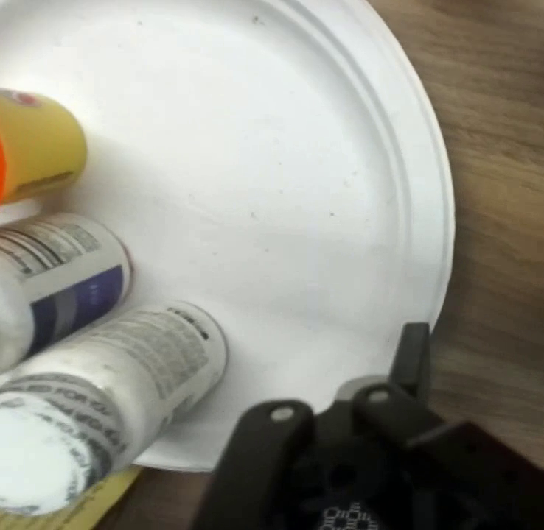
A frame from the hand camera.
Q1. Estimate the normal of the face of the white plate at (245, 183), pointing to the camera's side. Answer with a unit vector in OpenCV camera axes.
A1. (-0.33, 0.28, -0.90)

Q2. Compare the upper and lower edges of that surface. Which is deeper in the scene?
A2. lower

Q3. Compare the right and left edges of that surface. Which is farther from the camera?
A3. left

